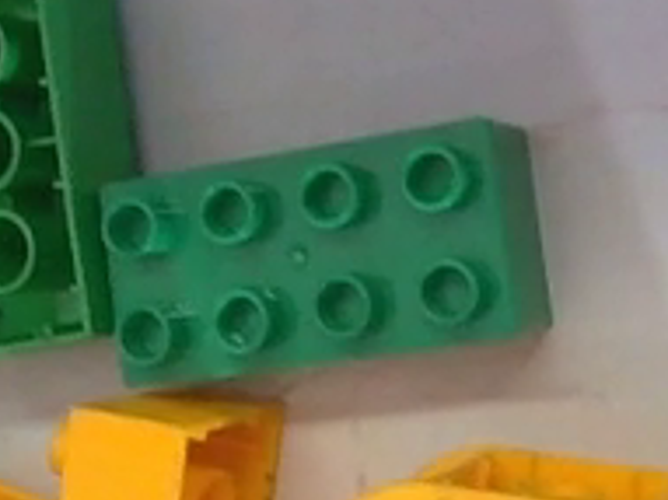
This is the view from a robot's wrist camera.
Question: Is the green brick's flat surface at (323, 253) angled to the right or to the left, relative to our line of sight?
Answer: to the left

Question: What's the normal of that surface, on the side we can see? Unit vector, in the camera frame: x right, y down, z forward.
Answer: [-0.40, 0.03, -0.92]

